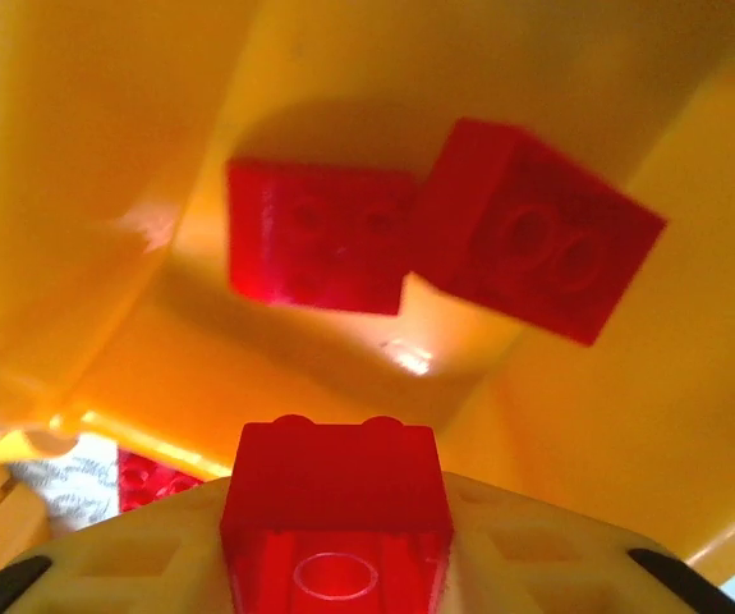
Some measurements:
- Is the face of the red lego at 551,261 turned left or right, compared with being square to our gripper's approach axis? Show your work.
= Normal (right, down, forward): (0.22, 0.37, -0.90)
Fingers: (-0.08, -0.42, 0.90)
Result: Right
